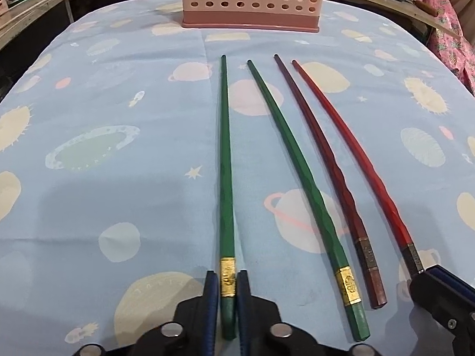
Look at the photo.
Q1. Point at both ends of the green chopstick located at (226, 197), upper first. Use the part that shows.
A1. (223, 55) and (228, 340)

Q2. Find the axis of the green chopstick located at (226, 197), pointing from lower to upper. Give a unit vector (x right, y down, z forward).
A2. (-0.04, -0.80, 0.60)

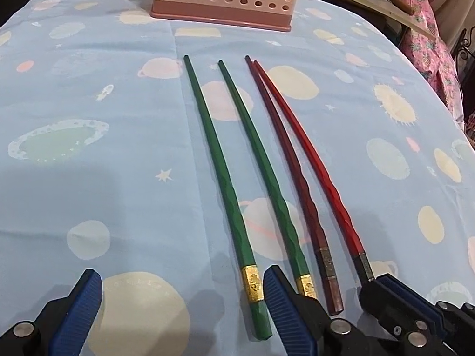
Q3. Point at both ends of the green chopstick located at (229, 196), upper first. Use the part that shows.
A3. (185, 55) and (265, 339)

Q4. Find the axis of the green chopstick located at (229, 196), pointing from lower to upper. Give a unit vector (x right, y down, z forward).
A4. (-0.26, -0.81, 0.53)

